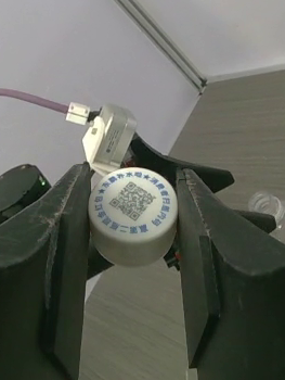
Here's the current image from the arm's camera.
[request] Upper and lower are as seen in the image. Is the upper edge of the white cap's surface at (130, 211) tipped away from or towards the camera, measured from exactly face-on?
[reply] away from the camera
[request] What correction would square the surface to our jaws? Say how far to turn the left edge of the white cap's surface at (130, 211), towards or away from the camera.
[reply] turn it away from the camera by 2 deg
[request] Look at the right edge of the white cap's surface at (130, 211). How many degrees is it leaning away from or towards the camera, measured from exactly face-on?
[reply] away from the camera by 1 deg
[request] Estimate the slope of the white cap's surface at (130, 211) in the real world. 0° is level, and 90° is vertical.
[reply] 44 deg
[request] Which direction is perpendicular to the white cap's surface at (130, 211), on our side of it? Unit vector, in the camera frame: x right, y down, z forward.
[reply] (0.04, -0.61, -0.79)
